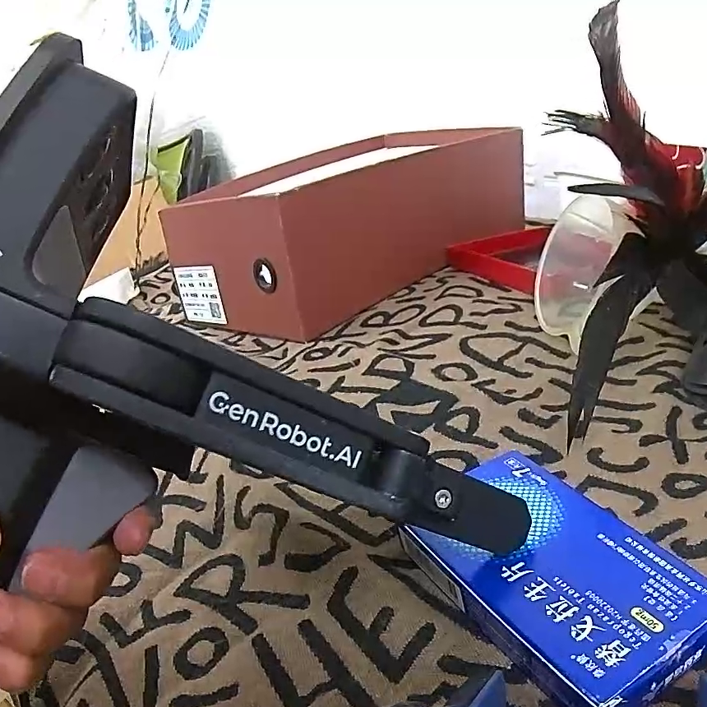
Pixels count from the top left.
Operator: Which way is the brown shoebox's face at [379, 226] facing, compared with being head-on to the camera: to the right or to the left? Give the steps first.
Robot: Normal (right, down, forward): [0.70, 0.18, -0.70]
Result: Right
